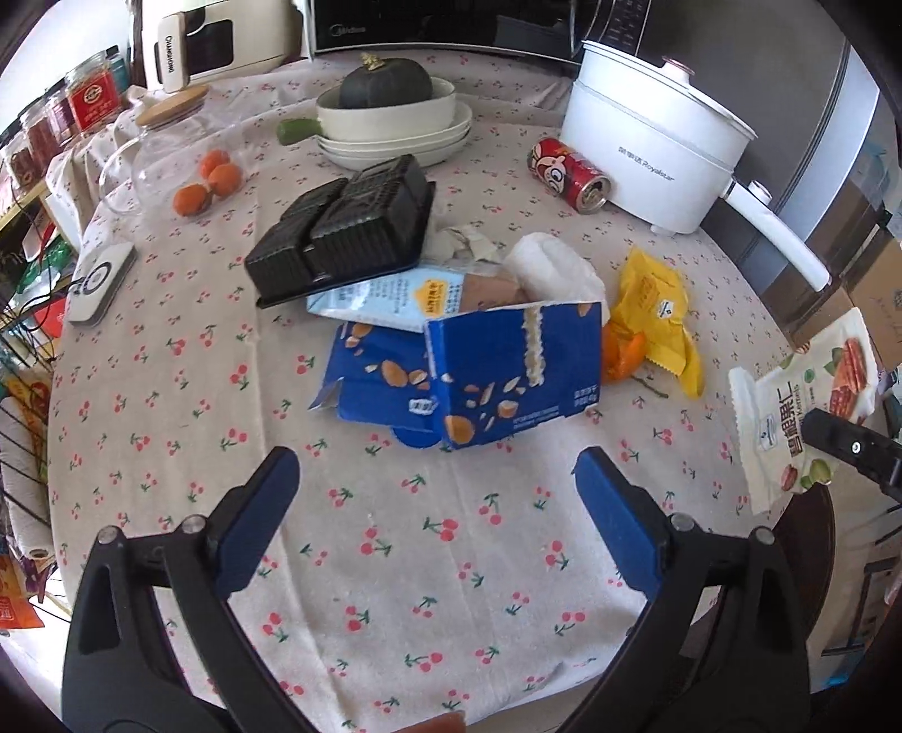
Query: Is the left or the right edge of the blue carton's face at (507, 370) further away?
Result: the right edge
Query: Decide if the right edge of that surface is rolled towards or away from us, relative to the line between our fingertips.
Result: away from us
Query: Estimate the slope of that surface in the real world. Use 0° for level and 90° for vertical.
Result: 44 degrees
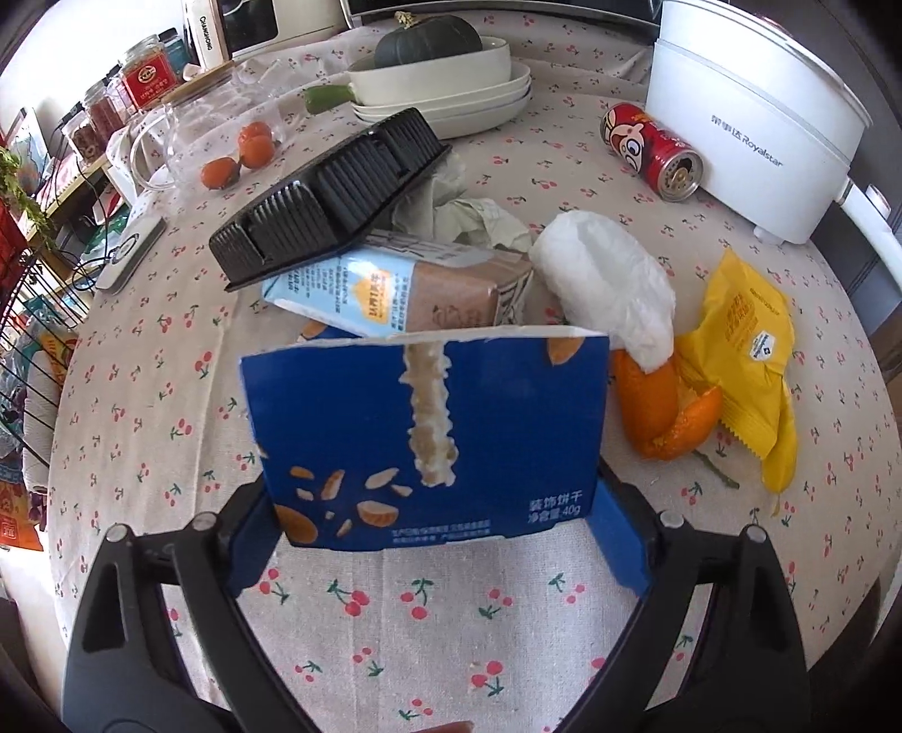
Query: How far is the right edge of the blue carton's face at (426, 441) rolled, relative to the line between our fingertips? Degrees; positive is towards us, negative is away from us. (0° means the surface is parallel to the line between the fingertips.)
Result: -4
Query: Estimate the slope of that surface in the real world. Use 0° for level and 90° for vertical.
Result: 40 degrees
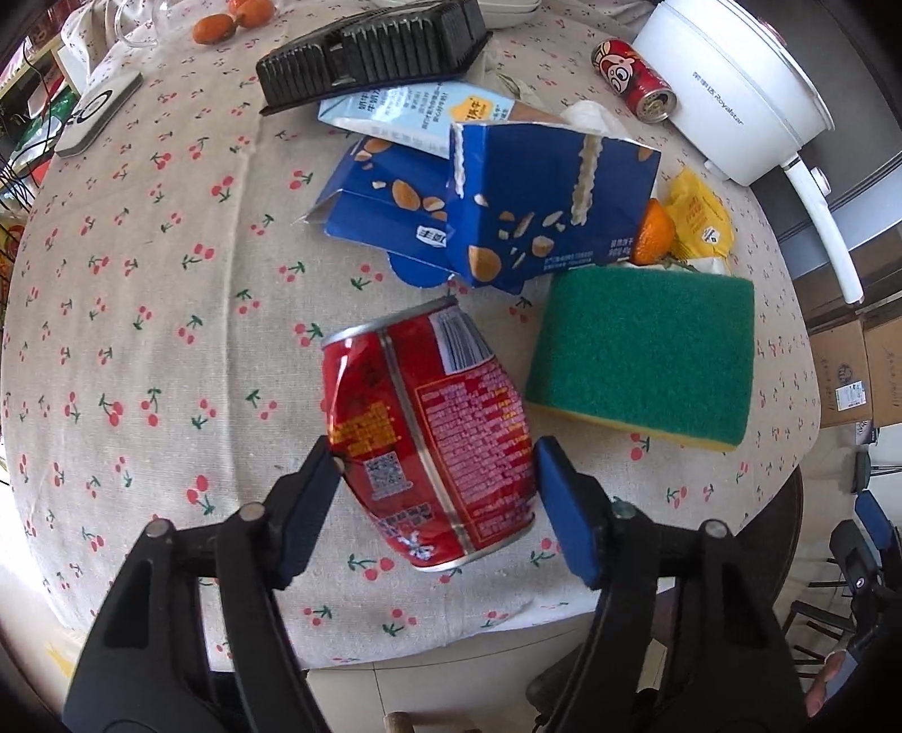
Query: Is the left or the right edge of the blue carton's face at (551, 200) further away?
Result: the right edge
